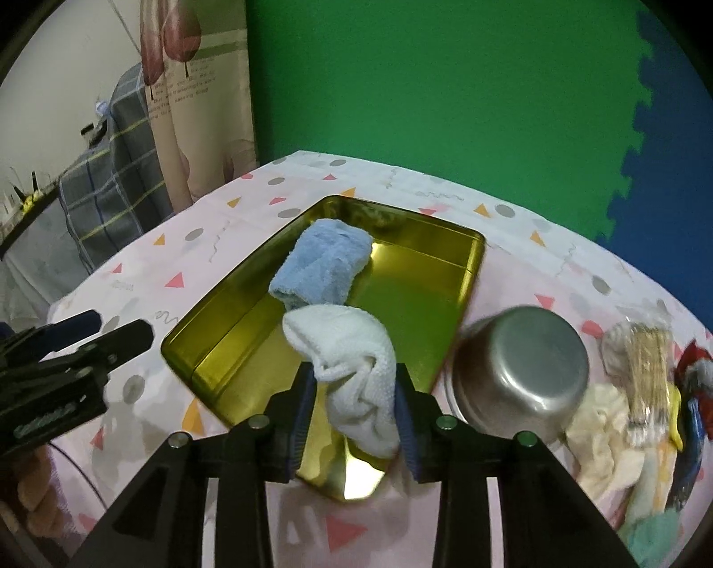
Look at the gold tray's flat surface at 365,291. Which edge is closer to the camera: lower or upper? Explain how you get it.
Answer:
Normal (right, down, forward): x=-0.04, y=-0.69, z=-0.72
Result: lower
